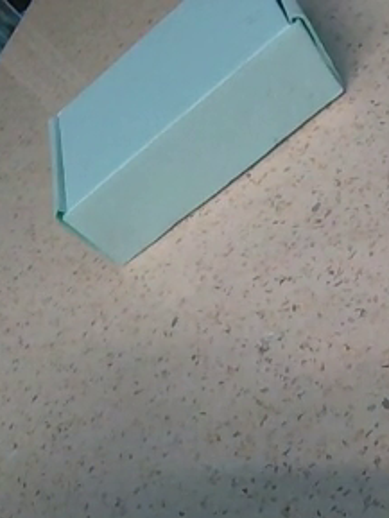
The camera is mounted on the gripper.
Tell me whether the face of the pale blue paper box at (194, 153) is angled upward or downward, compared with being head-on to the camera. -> down
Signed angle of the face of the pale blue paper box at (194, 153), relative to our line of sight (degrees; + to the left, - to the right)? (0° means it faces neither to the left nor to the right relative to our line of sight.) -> -6
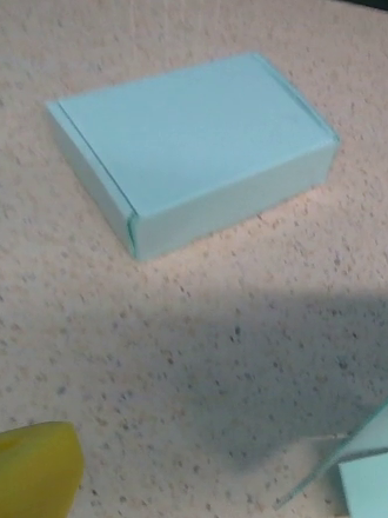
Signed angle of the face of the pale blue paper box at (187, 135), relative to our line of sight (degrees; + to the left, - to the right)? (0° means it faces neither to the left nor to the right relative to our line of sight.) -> -4
